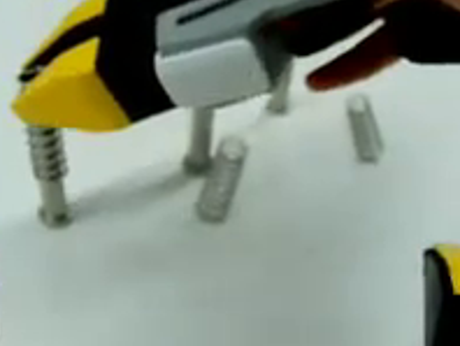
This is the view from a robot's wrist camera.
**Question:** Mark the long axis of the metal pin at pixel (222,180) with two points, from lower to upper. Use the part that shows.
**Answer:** (208,222) and (237,138)

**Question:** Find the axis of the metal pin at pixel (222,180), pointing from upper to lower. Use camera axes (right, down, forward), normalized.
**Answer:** (-0.22, 0.67, -0.71)

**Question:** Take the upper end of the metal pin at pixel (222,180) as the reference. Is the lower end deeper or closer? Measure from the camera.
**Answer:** closer

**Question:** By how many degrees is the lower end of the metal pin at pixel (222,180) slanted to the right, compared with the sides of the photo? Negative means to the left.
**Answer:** -19

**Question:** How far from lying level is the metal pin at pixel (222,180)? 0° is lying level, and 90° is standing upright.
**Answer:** 3°

